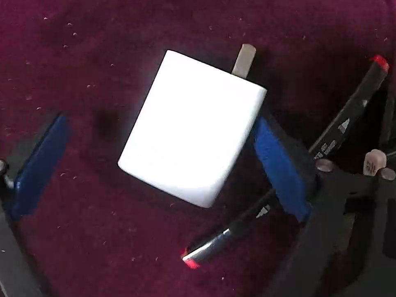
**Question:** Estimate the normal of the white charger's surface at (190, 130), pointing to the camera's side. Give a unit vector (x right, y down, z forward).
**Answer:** [-0.05, 0.20, -0.98]

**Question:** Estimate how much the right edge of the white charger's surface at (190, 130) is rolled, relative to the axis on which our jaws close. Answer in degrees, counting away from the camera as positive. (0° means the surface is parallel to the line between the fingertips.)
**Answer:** -12

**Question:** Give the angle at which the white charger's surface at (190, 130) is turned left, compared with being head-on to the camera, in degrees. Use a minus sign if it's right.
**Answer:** 4

